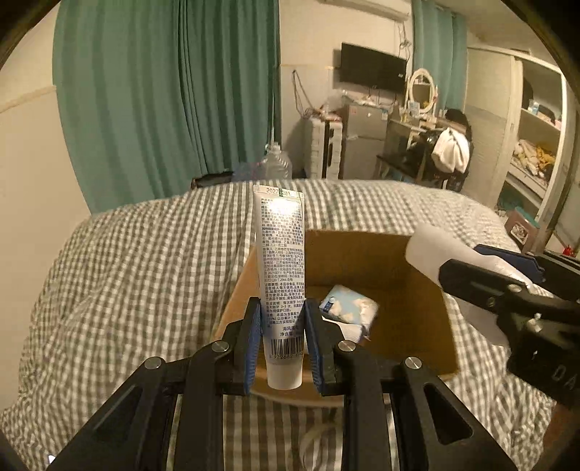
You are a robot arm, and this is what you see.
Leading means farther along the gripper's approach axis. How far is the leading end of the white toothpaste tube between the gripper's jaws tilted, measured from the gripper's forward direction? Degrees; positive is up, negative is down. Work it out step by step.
Ends: upper column 277, row 183; lower column 285, row 389
Axis, lower to upper (right, down, forward): [-0.05, -0.98, 0.18]
Fingers: [-0.05, -0.21, 0.98]
Result: 67
